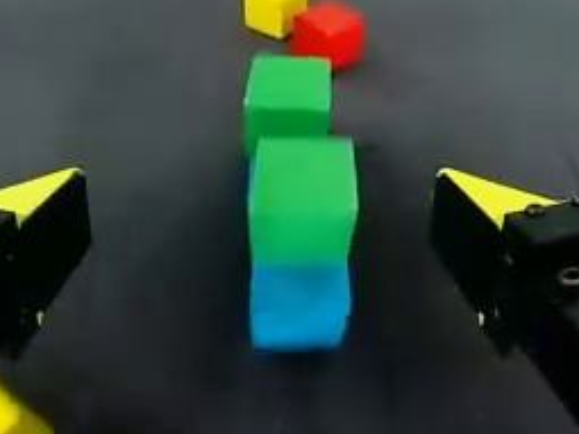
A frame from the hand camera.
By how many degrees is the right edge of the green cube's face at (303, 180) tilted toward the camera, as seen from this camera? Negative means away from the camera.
-2
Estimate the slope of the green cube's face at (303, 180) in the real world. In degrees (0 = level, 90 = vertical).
3°.
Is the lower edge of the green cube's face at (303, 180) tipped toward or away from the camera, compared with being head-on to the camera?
Toward.
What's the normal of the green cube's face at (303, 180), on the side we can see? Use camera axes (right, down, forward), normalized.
x=0.01, y=-0.65, z=-0.76
